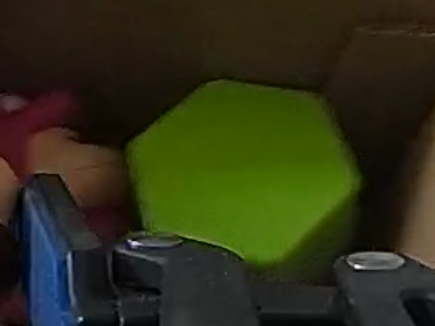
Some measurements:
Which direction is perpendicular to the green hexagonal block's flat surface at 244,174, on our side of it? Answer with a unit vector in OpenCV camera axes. [0.04, -0.55, -0.84]
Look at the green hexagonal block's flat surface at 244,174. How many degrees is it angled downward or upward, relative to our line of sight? 32 deg upward
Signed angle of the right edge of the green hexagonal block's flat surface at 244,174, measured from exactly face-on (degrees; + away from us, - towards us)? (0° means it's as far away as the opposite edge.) 4
